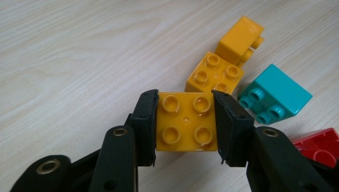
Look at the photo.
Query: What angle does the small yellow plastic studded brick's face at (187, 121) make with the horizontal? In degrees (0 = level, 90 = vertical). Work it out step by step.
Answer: Normal (right, down, forward): (-0.01, -0.24, -0.97)
Up: (-0.01, -0.35, -0.94)
Result: 6 deg
